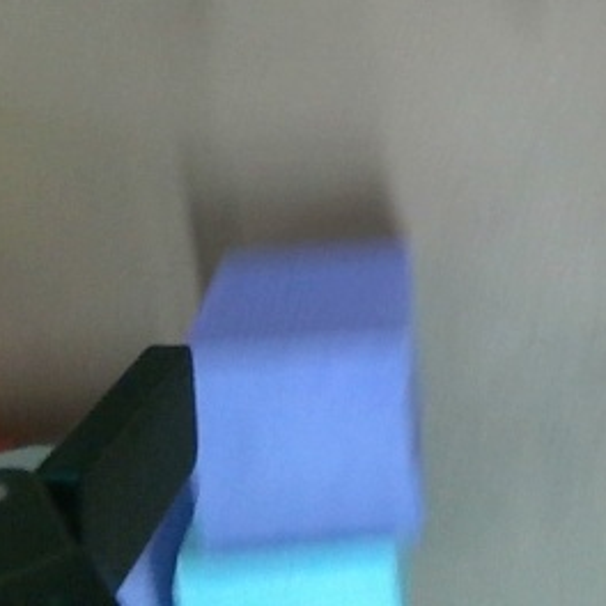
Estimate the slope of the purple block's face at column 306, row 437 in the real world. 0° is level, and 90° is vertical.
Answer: 7°.
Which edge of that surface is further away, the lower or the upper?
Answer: Lower.
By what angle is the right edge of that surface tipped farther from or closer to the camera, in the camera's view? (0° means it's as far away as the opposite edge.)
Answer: Closer by 2°.
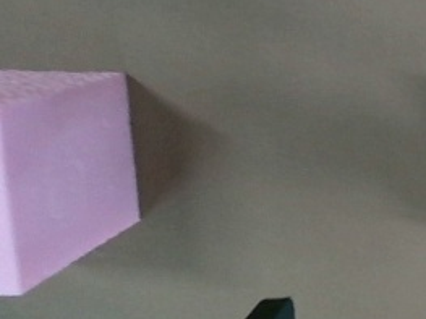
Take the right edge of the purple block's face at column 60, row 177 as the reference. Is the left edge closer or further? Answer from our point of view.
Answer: Closer.
